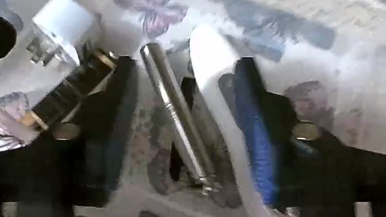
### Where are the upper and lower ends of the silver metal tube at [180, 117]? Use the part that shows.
[149, 43] and [212, 190]

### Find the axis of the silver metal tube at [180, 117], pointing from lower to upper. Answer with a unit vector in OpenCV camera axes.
[-0.38, -0.88, 0.30]

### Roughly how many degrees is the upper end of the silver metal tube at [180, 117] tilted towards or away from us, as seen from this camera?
18° away

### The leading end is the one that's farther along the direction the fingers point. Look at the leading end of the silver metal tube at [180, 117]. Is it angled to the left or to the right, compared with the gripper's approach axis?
left

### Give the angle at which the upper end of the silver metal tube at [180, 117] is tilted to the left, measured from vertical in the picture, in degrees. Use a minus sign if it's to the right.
23

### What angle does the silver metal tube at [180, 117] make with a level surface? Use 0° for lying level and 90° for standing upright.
5°

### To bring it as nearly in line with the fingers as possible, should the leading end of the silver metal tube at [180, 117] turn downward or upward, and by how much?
turn it 35° down

